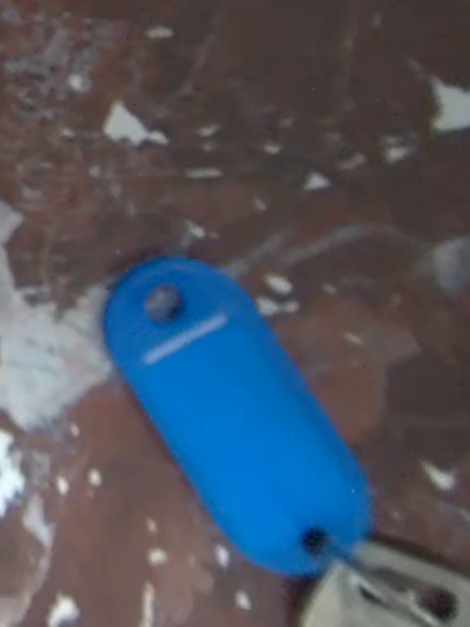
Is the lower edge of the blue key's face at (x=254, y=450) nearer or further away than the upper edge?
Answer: further away
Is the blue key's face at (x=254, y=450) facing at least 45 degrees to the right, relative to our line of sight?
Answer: nope
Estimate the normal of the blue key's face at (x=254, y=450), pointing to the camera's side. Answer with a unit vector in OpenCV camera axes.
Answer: x=0.52, y=0.34, z=-0.79
